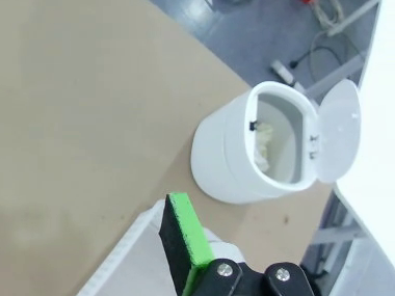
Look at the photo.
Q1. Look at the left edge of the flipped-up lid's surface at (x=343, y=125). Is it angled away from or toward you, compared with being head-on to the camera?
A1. away from me

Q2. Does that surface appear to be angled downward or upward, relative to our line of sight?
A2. upward

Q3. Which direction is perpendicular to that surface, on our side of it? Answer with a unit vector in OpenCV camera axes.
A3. (-0.98, -0.11, -0.16)

